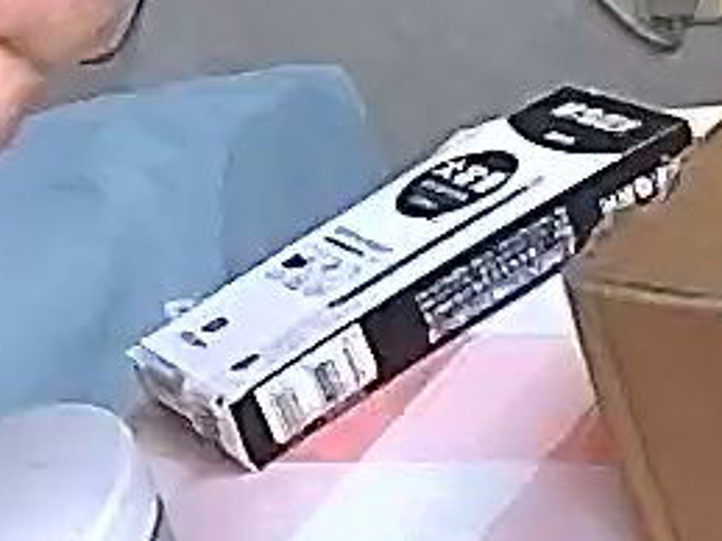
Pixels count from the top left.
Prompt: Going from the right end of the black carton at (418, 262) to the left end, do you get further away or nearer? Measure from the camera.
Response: nearer

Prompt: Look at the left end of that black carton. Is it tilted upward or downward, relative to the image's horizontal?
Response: downward

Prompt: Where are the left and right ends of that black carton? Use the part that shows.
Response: (166, 438) and (680, 100)

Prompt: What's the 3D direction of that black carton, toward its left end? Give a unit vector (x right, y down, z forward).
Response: [-0.80, 0.48, -0.36]

